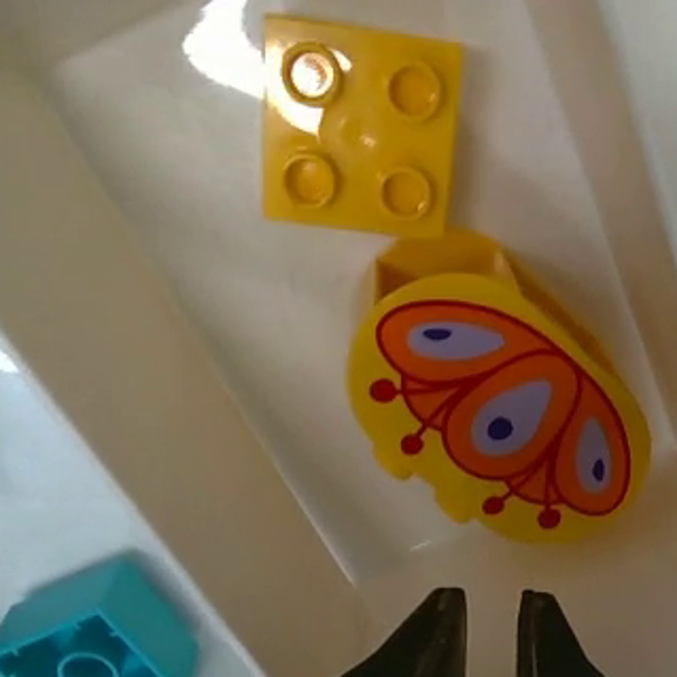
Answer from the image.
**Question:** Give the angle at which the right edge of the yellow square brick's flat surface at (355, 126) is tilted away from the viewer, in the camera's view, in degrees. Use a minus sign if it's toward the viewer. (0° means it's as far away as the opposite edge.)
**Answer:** -4

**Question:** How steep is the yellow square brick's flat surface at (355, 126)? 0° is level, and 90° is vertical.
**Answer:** 1 deg

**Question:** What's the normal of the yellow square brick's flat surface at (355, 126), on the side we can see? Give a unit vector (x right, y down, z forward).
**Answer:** x=-0.08, y=0.31, z=-0.95

